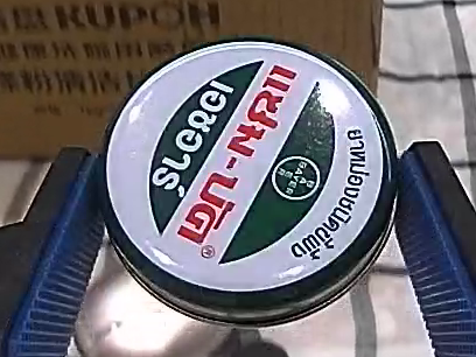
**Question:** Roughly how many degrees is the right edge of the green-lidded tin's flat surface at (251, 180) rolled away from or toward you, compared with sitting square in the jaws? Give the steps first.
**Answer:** Normal (right, down, forward): x=-0.06, y=-0.40, z=-0.92
Line between the fingertips: x=1.00, y=0.00, z=-0.01
Result: toward by 3°

